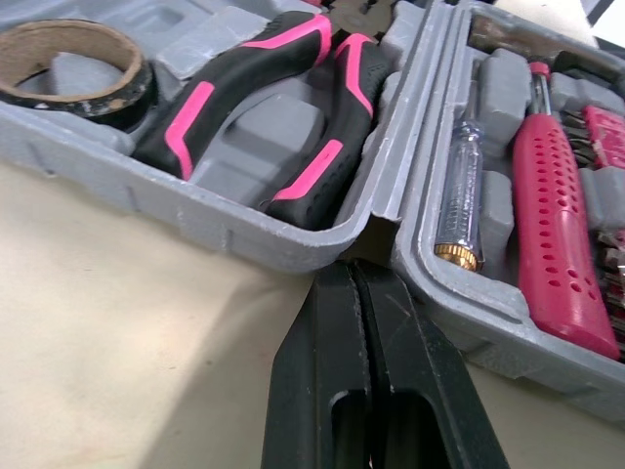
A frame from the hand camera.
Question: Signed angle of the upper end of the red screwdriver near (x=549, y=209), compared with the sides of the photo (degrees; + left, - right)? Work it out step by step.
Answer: Ends: upper (x=534, y=62); lower (x=563, y=356)
Result: 6

